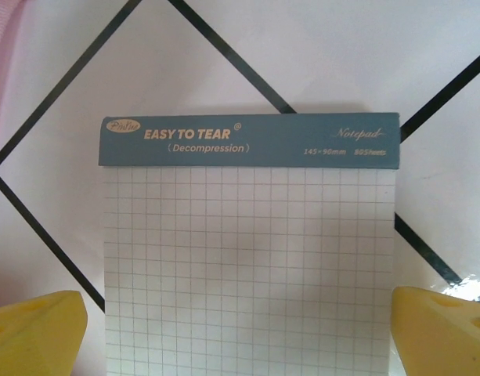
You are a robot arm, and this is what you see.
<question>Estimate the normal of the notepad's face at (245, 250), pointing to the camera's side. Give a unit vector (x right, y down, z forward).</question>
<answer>(-0.11, 0.05, -0.99)</answer>
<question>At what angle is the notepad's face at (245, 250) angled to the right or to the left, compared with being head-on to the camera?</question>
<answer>5° left.</answer>
